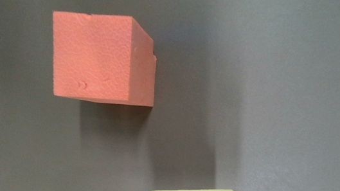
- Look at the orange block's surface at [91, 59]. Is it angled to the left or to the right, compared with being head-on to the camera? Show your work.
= Normal (right, down, forward): [-0.21, -0.12, -0.97]
Result: To the left
